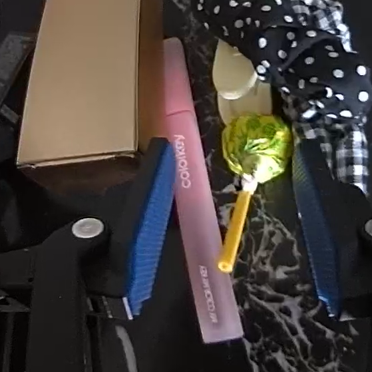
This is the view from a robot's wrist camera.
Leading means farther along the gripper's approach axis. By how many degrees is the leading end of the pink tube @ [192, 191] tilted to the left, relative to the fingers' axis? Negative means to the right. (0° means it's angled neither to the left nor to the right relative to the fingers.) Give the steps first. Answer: Ends: upper [169, 38]; lower [222, 342]
Axis, lower to upper (right, down, forward): x=-0.14, y=-0.94, z=0.32
Fingers: x=0.10, y=-0.57, z=0.81
Result: 14
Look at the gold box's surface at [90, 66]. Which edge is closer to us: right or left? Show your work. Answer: Normal (right, down, forward): x=-0.26, y=-0.29, z=-0.92
Result: the right edge
